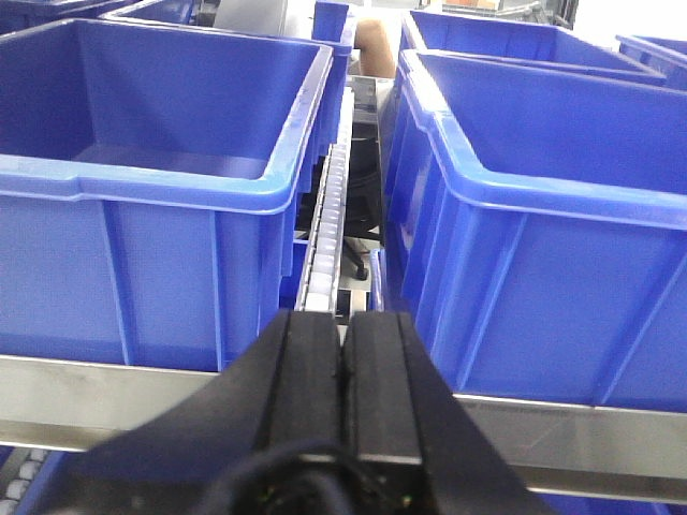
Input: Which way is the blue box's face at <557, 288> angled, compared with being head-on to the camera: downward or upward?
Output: downward
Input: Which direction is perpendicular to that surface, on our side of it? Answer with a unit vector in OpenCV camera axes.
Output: x=-0.04, y=0.62, z=-0.78
